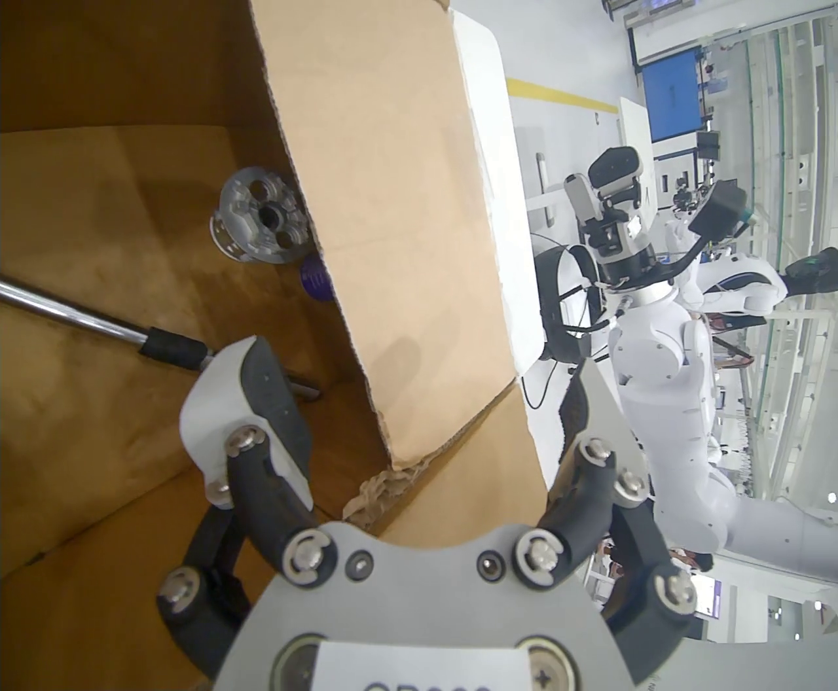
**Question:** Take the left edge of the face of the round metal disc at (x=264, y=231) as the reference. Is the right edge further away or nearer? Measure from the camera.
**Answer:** further away

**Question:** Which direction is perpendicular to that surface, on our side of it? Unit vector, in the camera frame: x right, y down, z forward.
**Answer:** [0.67, 0.12, -0.73]

